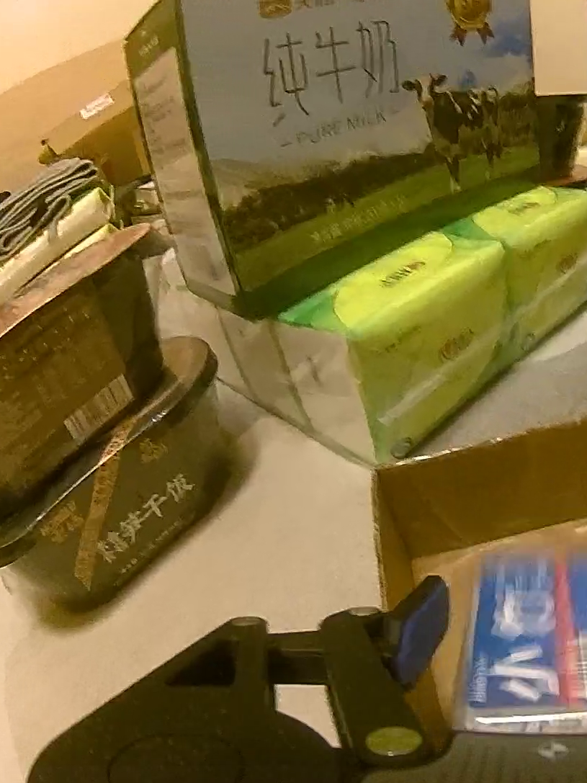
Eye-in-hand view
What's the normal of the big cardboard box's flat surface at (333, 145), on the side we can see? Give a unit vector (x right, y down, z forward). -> x=0.51, y=0.30, z=-0.81
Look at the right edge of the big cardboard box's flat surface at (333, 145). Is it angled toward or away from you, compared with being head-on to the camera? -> Away from me.
